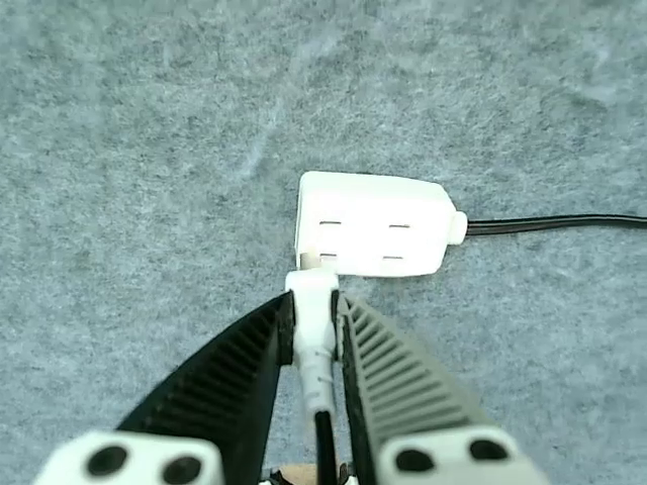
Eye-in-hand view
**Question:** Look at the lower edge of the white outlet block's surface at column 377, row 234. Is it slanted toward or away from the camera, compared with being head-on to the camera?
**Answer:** Away.

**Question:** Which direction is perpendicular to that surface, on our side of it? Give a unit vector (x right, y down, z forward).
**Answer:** x=0.07, y=0.48, z=-0.87

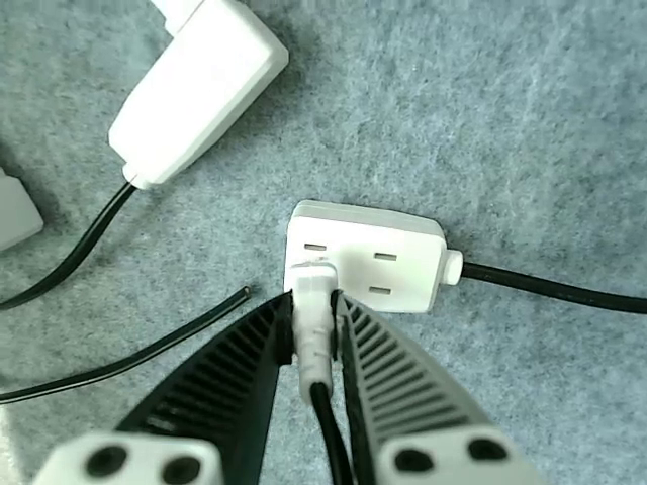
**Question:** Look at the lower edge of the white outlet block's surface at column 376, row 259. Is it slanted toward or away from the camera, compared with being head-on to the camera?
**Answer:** Away.

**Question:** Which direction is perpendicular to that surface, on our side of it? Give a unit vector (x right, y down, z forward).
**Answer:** x=-0.09, y=0.45, z=-0.89

